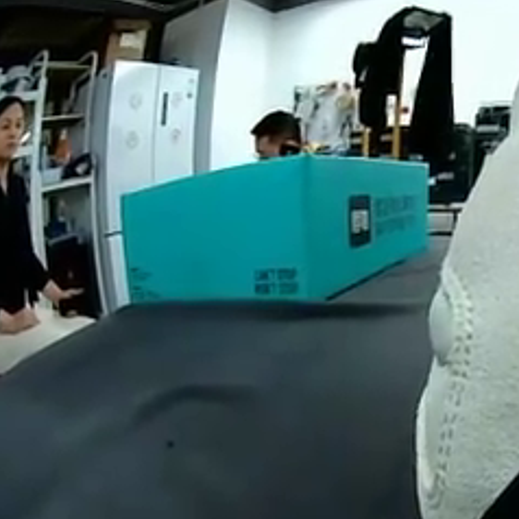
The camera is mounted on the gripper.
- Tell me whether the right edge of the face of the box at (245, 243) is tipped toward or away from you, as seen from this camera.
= toward
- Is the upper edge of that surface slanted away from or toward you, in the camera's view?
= toward
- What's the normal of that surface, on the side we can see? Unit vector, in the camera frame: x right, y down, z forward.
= x=-0.60, y=0.18, z=-0.78
